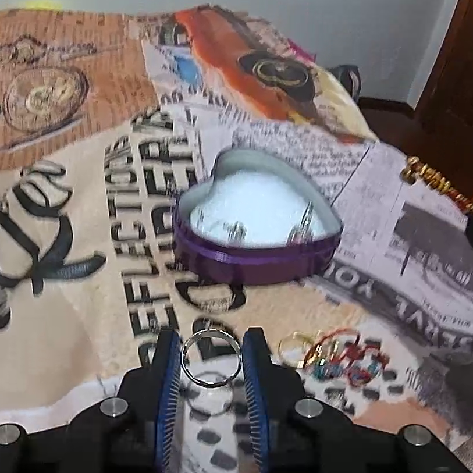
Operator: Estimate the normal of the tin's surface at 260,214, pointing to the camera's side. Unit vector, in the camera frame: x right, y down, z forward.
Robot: [0.04, -0.67, -0.74]
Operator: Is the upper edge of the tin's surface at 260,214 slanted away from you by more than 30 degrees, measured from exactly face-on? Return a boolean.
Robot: True
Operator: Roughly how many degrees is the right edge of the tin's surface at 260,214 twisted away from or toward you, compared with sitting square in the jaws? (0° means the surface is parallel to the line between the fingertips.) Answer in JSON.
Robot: {"direction": "toward", "degrees": 1}
